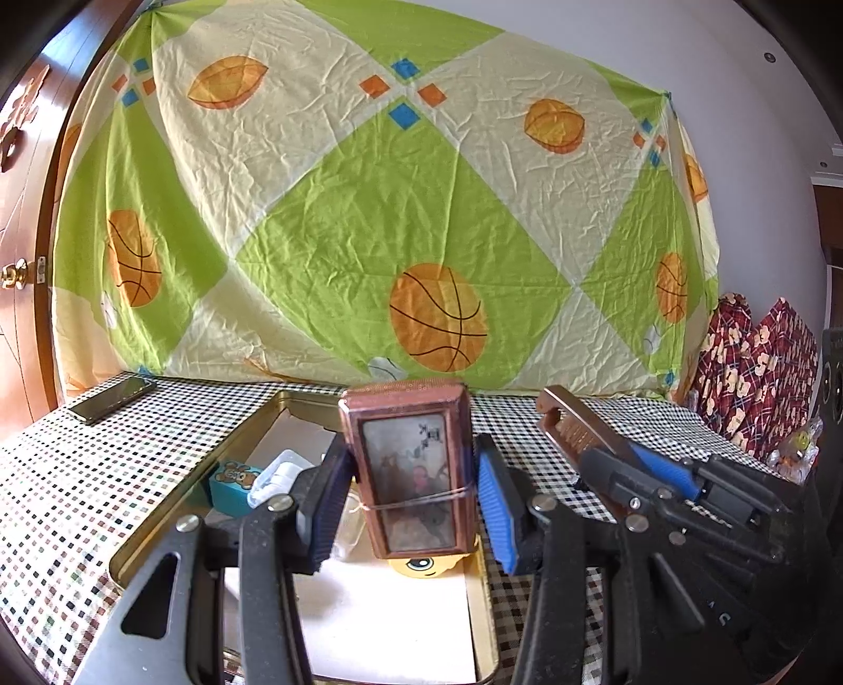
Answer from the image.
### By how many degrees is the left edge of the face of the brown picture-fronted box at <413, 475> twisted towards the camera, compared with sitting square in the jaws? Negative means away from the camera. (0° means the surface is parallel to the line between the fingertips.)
0

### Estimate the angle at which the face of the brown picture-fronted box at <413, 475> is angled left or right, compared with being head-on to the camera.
1 degree right.

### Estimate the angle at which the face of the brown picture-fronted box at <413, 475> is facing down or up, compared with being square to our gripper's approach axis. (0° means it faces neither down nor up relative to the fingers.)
6 degrees up.

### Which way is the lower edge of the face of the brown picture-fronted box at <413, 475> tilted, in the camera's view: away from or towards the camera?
Away.

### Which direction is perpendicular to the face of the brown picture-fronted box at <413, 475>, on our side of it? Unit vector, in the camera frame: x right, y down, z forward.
x=0.04, y=0.12, z=-0.99

